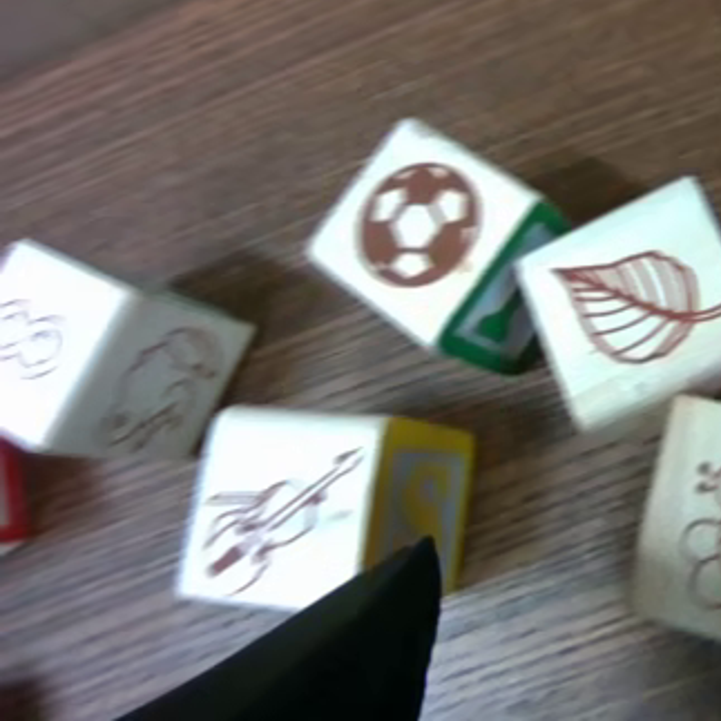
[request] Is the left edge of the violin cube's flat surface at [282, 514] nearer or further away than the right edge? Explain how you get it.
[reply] Normal (right, down, forward): (-0.56, -0.15, -0.81)
Result: further away
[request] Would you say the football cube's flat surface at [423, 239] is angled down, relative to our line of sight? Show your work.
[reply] Normal (right, down, forward): (-0.60, -0.19, -0.78)
Result: no
